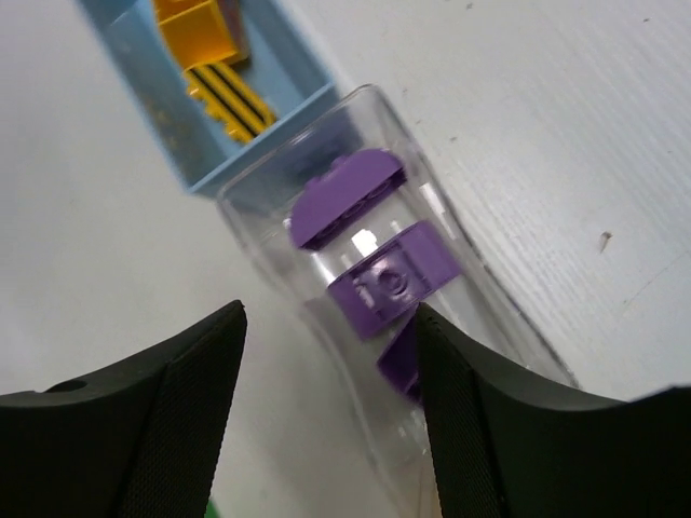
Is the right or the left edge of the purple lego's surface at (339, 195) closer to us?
Right.
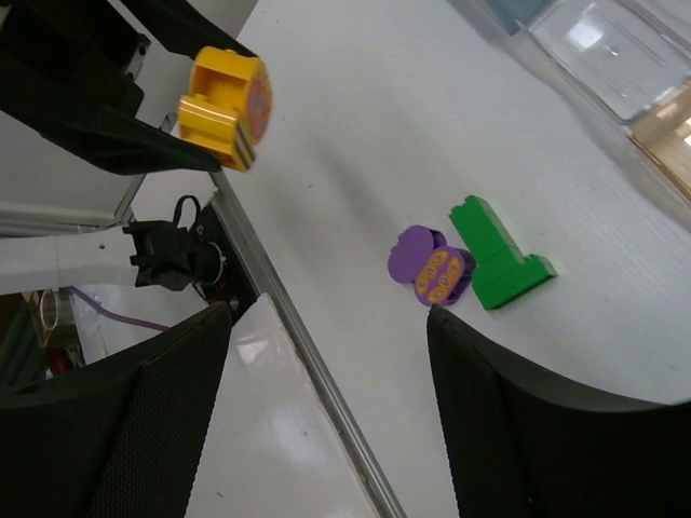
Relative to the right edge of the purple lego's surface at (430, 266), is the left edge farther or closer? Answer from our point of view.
Farther.
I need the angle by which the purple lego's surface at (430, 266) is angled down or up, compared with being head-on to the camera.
Up by 3 degrees.
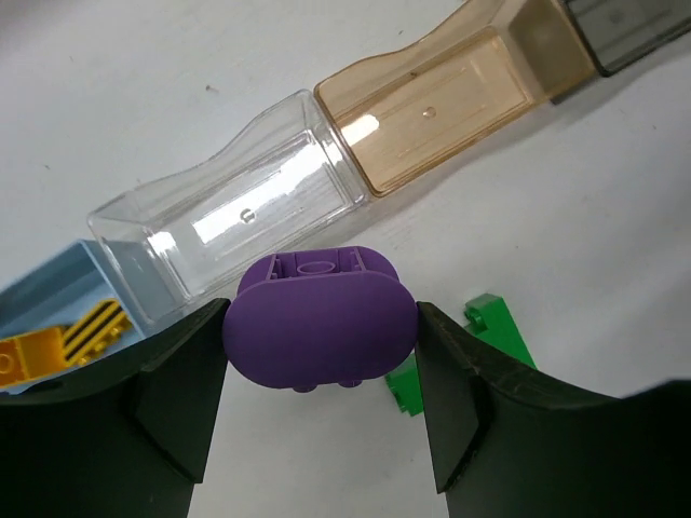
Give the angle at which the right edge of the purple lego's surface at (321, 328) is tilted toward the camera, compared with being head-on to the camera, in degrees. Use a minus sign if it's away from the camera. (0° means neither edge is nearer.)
-2
